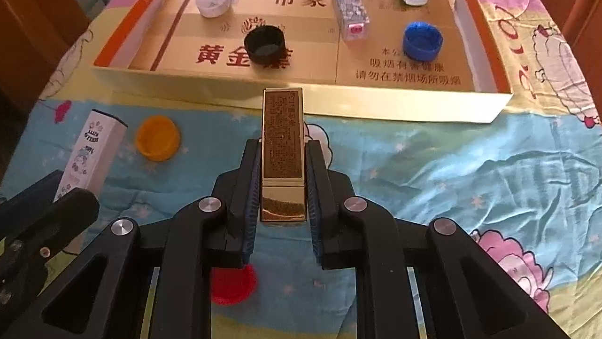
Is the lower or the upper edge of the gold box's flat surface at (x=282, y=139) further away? the upper edge
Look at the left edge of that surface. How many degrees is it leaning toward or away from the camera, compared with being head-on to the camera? 4 degrees away from the camera
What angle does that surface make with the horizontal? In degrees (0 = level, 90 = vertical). 5 degrees
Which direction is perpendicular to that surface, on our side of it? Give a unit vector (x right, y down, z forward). x=-0.01, y=-0.31, z=-0.95
